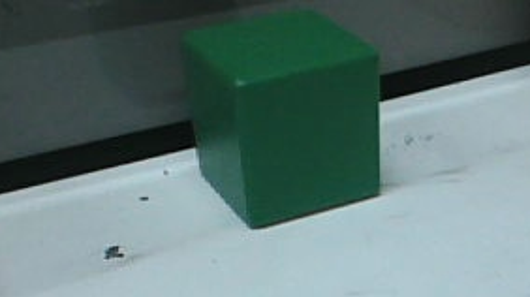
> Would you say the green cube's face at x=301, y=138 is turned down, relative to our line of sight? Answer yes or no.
yes
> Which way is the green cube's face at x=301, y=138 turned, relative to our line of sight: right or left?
right
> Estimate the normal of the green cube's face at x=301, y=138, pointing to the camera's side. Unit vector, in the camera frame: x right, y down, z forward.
[0.39, 0.36, -0.85]
